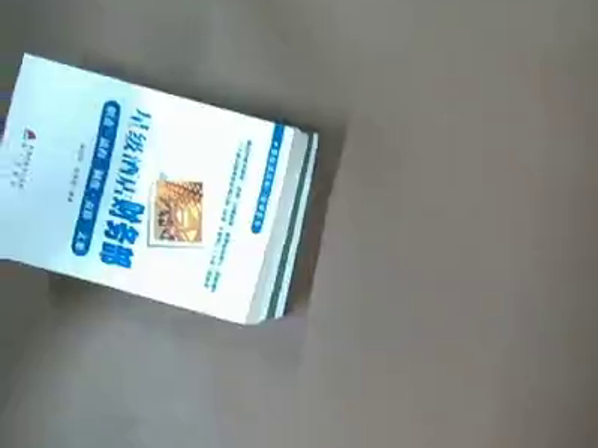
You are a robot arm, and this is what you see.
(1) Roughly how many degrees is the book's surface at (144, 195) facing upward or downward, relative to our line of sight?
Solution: 7° up.
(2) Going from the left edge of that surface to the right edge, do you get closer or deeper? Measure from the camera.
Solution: Closer.
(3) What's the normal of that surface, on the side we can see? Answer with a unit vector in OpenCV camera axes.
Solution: [-0.33, -0.08, -0.94]
